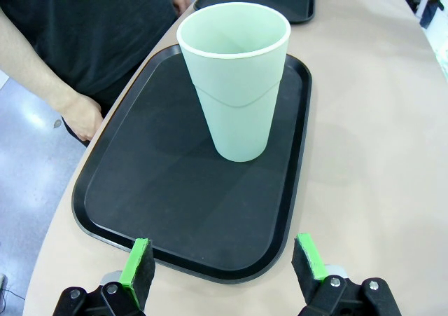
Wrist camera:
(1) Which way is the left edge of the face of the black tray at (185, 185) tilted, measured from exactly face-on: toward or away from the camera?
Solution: away
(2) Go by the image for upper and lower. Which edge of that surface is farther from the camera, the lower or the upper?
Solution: upper
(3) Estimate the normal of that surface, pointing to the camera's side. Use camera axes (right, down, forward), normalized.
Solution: x=-0.08, y=-0.50, z=-0.86
